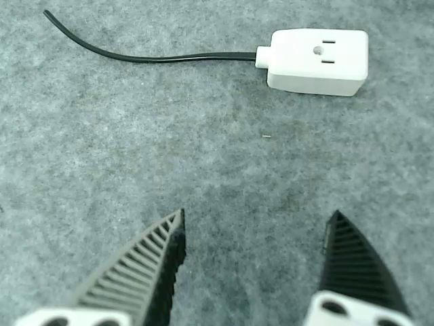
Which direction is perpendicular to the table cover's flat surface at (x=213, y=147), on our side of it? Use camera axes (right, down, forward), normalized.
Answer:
(-0.01, -0.27, -0.96)
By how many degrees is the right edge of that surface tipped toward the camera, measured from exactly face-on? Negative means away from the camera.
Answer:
1
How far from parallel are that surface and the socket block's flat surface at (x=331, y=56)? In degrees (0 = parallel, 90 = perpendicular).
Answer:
5 degrees
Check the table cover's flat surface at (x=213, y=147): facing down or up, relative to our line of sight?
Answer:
up
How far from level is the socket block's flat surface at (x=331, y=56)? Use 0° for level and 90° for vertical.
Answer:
5 degrees
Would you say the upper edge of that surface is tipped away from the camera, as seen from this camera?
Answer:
yes
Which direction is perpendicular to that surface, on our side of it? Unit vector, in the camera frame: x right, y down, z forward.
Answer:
(-0.09, -0.25, -0.96)
